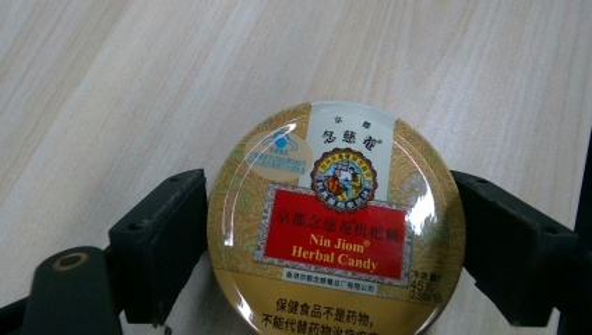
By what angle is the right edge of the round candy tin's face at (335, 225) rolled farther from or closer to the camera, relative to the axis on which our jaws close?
farther from the camera by 1 degree
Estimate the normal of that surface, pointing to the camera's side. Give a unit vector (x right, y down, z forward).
x=0.02, y=-0.21, z=-0.98
